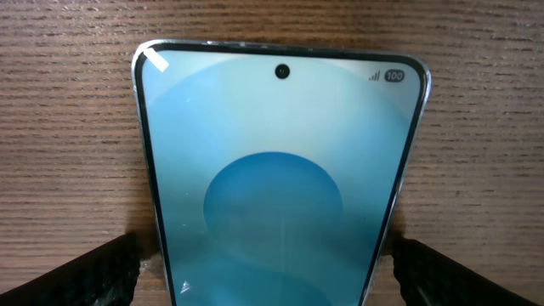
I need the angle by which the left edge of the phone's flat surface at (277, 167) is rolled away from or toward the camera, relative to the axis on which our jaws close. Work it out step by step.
Normal (right, down, forward): x=0.03, y=0.40, z=-0.92
Line between the fingertips: x=1.00, y=0.01, z=0.00
Result: Toward by 2 degrees.

